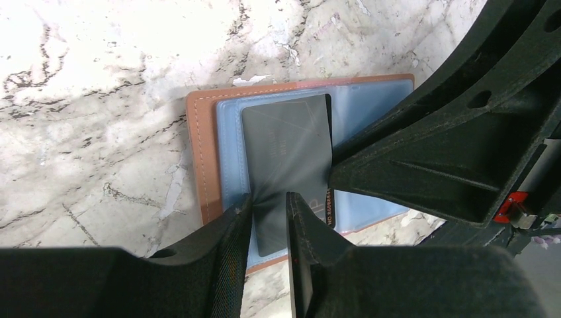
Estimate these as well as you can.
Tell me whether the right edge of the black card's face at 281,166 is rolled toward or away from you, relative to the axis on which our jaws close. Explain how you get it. Normal (right, down, forward): (0.44, 0.21, -0.87)
Line between the fingertips: (1.00, 0.00, 0.00)
Result: away from me
